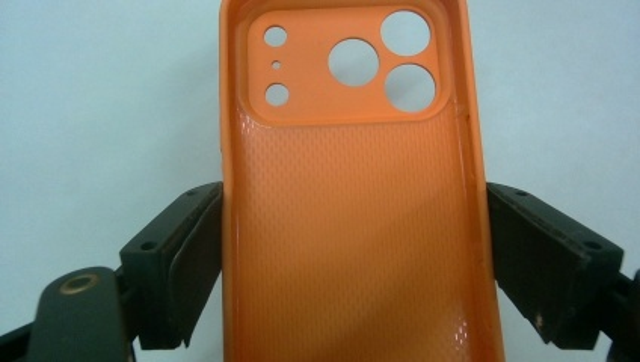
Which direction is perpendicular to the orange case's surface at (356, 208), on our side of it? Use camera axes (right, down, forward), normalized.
(-0.02, -0.12, -0.99)

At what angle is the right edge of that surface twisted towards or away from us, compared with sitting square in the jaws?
1 degree towards us.

